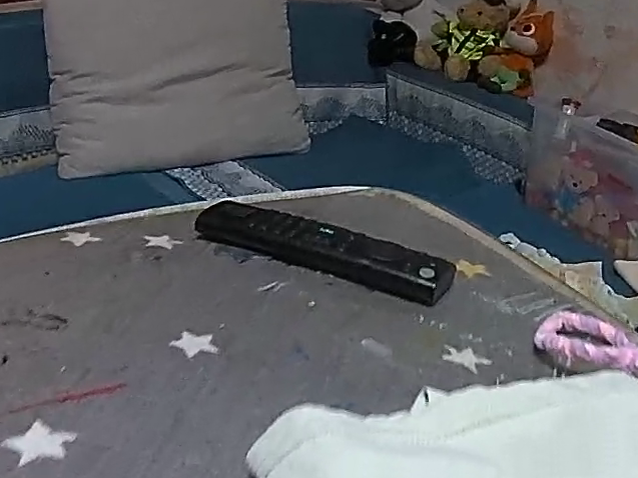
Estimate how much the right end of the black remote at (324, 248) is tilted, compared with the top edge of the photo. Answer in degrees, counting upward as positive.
-17
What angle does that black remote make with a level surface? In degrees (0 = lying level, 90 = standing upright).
0 deg.
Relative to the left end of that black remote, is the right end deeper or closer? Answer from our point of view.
Closer.
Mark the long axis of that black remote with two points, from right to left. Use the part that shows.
(449, 290) and (198, 211)
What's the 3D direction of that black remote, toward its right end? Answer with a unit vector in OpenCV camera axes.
(0.87, 0.28, -0.41)
